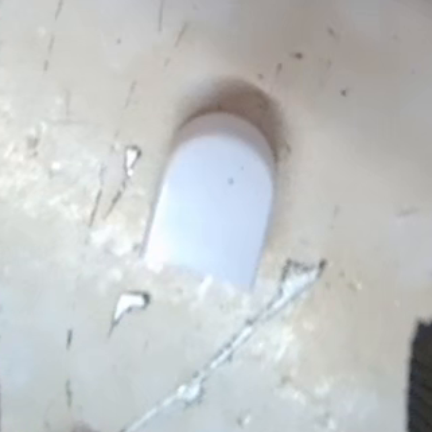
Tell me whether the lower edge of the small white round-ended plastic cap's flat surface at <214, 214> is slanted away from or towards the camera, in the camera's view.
Away from the camera.
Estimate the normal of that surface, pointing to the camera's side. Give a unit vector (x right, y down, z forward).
(-0.14, 0.47, -0.87)
